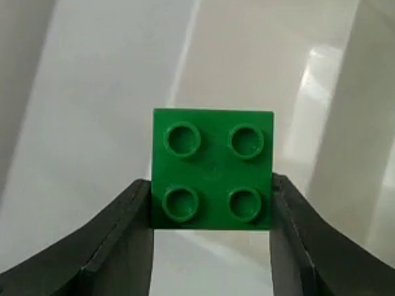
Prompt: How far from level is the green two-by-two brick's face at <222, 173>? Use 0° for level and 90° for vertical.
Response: 53 degrees

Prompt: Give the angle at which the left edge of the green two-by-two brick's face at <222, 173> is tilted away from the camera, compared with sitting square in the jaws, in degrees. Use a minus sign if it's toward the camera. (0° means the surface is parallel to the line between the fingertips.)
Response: -5

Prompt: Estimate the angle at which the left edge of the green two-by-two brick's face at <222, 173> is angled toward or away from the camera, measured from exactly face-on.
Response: Toward the camera by 4 degrees

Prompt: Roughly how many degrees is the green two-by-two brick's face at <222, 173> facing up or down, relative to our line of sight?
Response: Down by 4 degrees

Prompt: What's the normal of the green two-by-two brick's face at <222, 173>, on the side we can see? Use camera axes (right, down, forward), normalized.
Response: x=0.02, y=0.03, z=-1.00

